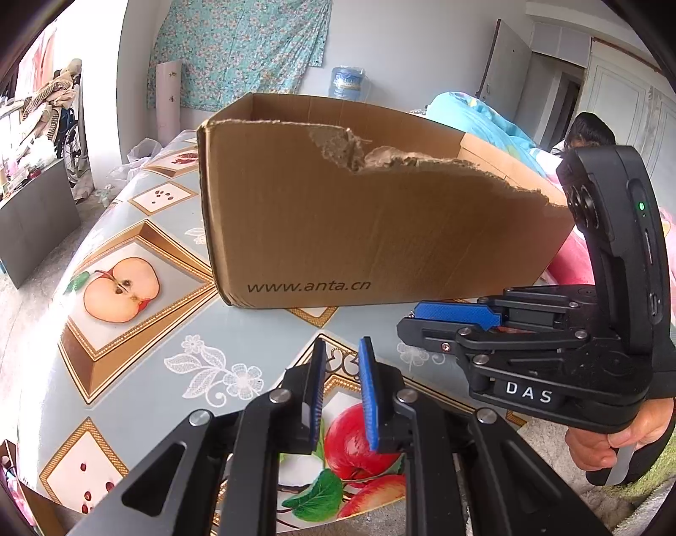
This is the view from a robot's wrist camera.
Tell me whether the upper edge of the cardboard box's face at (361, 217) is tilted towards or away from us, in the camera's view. Towards us.
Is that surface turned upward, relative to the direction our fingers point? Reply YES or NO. NO
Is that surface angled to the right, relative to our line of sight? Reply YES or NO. YES
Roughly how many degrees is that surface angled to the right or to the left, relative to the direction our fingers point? To the right by 13 deg.
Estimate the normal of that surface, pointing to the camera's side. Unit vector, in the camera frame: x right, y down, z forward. [0.19, 0.69, -0.70]
